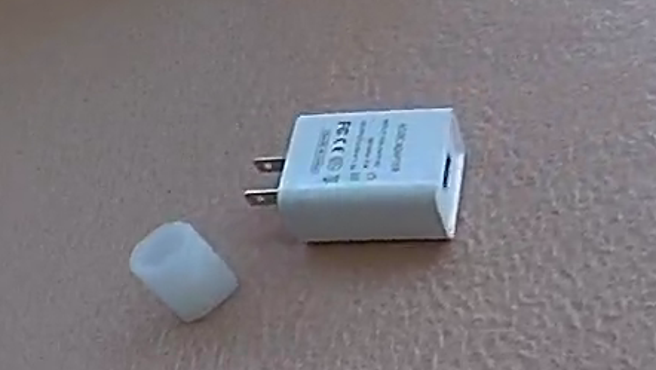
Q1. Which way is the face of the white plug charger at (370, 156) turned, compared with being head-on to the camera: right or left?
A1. left

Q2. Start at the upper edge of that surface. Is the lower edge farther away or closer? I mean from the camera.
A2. closer

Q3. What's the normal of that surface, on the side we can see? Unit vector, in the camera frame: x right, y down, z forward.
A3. [-0.31, -0.60, -0.74]

